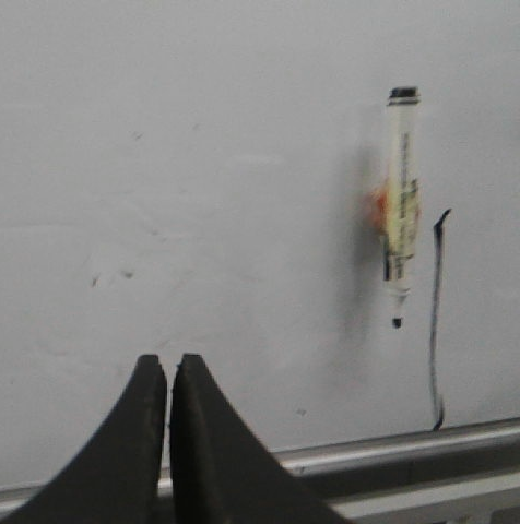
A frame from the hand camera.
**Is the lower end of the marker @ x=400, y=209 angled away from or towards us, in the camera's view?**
Away

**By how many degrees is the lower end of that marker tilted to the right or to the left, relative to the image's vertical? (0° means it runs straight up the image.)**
2° left

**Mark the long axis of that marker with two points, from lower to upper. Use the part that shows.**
x=397, y=328 and x=404, y=87

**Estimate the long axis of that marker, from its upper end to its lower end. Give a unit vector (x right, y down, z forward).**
[0.02, 0.97, 0.26]

